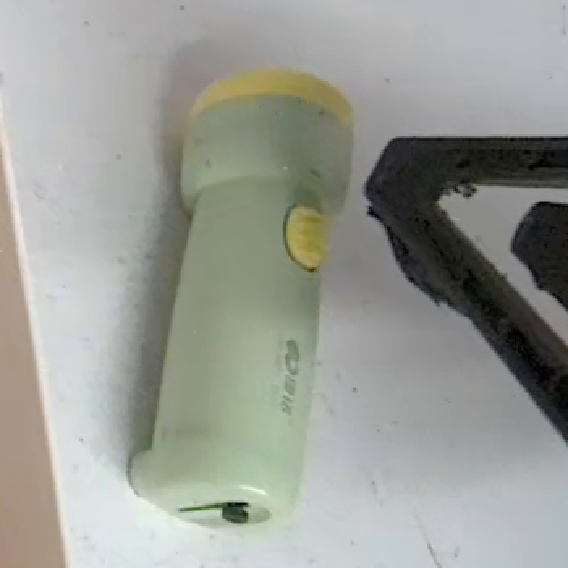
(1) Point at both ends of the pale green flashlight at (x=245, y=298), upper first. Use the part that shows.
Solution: (x=268, y=69) and (x=222, y=526)
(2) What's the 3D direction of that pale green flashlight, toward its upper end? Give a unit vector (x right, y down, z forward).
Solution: (0.08, -0.88, 0.47)
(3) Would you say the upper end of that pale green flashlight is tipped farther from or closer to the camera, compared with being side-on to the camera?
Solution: farther from the camera
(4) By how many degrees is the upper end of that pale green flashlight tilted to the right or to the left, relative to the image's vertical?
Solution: 6° to the right
